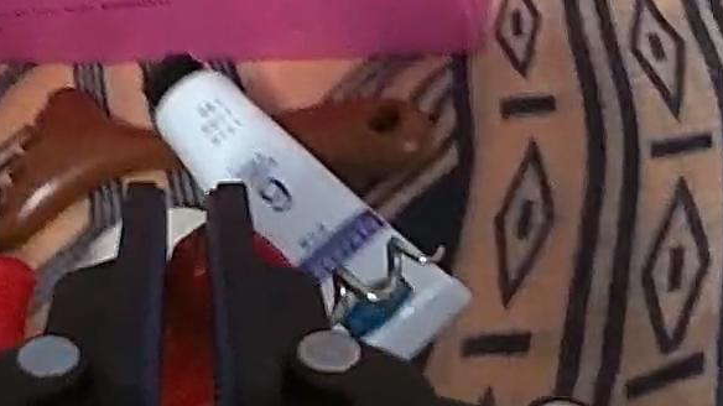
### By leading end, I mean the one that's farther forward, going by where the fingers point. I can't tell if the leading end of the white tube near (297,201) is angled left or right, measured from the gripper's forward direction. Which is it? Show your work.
Ends: left (155,64); right (439,334)
Axis, right to left (right, down, forward): [-0.72, -0.66, 0.19]
Fingers: [-0.22, -0.48, 0.85]
Result: left

